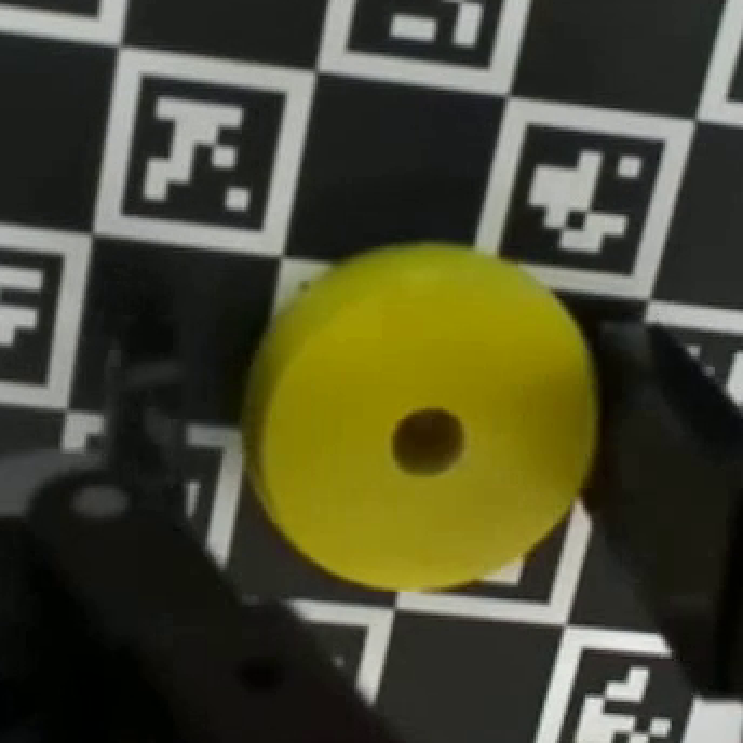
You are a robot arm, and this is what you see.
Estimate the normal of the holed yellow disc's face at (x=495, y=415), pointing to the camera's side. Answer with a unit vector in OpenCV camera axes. (0.22, 0.37, -0.90)
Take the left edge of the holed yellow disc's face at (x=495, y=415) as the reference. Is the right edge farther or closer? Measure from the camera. farther
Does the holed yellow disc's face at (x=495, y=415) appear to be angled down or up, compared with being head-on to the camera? down
